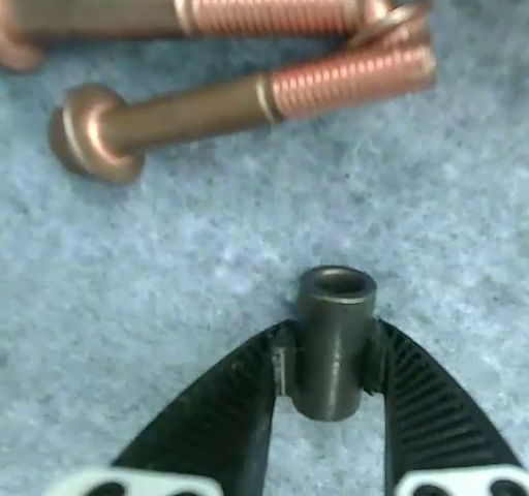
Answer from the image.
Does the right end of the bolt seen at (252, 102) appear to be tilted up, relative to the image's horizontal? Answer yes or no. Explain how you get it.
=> Ends: right (435, 60); left (52, 149)
Result: Yes
